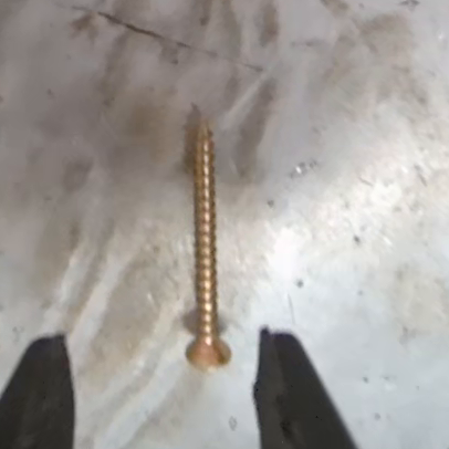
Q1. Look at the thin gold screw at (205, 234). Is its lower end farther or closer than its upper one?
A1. Farther

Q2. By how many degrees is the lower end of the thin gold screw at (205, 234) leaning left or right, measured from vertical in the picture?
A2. 2 degrees right

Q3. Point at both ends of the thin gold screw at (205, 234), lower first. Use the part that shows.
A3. (208, 368) and (201, 113)

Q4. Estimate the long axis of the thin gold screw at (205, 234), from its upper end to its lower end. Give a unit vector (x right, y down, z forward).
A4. x=0.01, y=0.88, z=0.48

